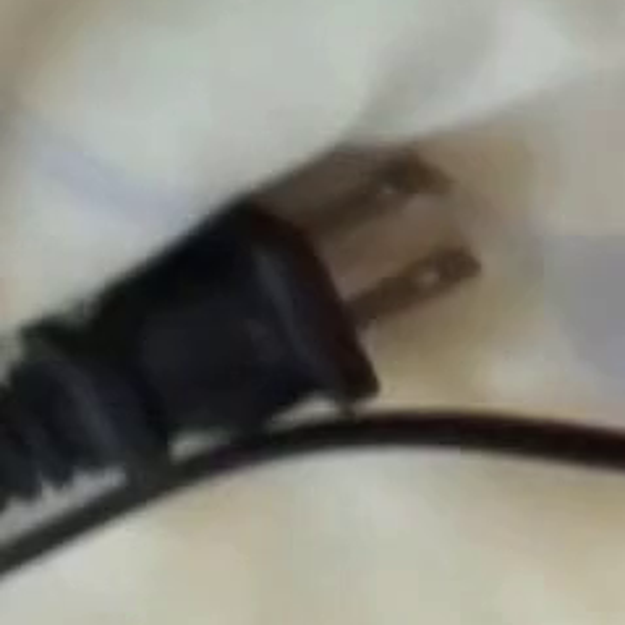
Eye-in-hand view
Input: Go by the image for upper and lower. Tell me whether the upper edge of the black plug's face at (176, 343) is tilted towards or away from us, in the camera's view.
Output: towards us
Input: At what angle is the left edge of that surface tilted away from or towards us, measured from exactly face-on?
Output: 0°
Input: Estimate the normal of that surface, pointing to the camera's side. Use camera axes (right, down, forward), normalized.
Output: [0.04, 0.48, -0.87]
